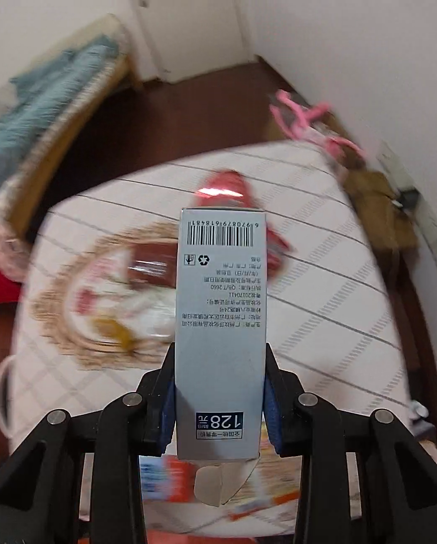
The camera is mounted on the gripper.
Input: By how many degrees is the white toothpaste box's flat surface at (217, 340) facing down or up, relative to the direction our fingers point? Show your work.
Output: Normal (right, down, forward): (0.02, -0.14, -0.99)
Fingers: (0.00, -0.21, 0.98)
Result: 20° up
